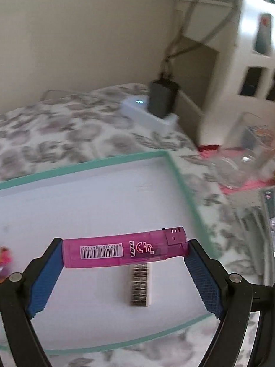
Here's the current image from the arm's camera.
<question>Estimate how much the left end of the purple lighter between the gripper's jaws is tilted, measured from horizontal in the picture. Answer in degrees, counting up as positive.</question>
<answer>-7</answer>
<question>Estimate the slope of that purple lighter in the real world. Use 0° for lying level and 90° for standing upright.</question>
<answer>3 deg</answer>
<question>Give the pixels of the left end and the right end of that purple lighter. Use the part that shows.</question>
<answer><62, 255> and <187, 240></answer>
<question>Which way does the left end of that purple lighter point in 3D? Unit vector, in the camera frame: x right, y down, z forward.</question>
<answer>(-0.99, 0.12, -0.11)</answer>
